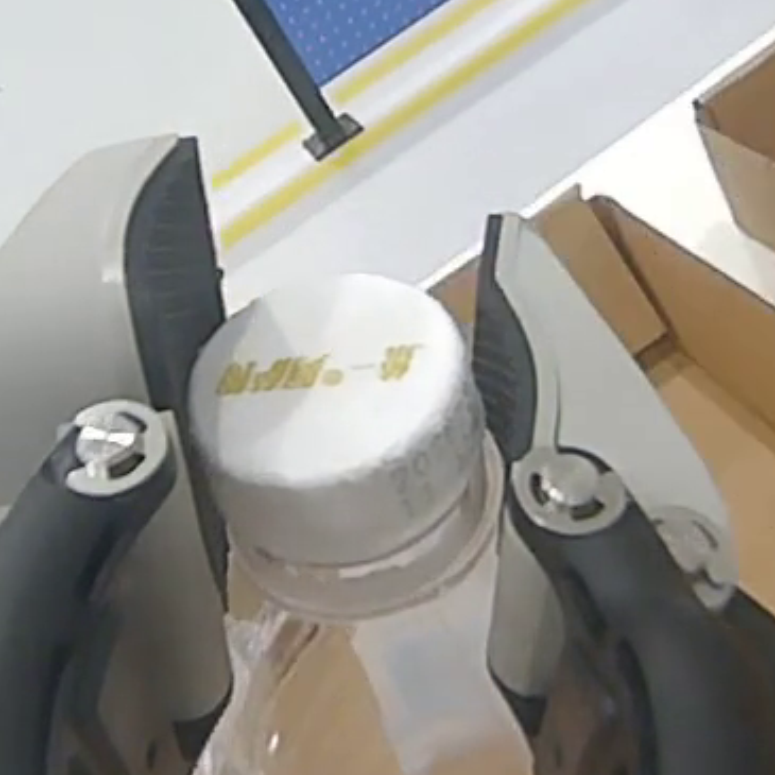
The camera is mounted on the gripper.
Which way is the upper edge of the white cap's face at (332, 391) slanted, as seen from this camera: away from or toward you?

Away from me

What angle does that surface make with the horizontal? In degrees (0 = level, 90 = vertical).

16°

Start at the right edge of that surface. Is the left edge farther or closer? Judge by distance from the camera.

Farther

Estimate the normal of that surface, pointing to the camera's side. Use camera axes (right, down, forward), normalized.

(-0.21, -0.55, -0.81)

